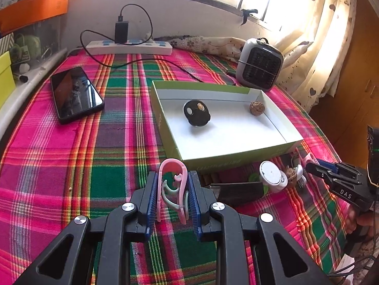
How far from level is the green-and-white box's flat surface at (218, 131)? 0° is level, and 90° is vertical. 1 degree
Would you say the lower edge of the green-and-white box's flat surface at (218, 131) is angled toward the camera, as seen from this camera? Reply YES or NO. YES
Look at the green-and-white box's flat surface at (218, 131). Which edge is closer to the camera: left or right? left
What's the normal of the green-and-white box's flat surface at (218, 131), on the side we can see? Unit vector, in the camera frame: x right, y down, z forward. x=0.26, y=-0.64, z=-0.73
